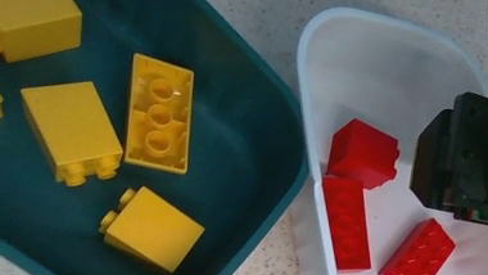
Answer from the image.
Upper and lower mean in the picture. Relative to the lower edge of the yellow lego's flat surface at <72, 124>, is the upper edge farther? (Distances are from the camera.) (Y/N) Y
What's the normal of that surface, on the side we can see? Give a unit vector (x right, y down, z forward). (0.29, -0.35, -0.89)
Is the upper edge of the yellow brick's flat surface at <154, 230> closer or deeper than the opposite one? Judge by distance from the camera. Deeper
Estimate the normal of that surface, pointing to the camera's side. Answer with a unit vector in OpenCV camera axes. (0.28, -0.37, -0.89)
